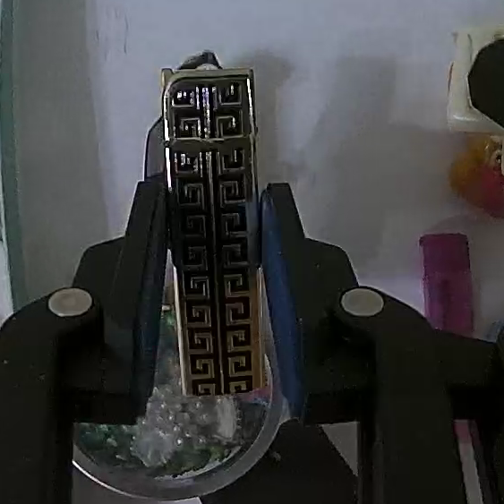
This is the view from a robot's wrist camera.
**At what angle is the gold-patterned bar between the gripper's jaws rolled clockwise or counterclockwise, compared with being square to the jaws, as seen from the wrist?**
4° CCW

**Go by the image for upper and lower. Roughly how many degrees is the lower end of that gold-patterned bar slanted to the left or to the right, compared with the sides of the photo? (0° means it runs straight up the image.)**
4° right

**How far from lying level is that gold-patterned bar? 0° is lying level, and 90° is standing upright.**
25°

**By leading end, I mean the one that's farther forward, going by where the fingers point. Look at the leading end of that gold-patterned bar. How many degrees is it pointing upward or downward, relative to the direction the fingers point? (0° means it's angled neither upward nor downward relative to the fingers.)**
70° up

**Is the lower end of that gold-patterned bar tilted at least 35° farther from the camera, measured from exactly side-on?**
No

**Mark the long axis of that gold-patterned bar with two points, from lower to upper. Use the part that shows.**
(227, 395) and (205, 66)

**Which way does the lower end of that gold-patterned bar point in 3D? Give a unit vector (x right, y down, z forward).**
x=0.06, y=0.96, z=0.27

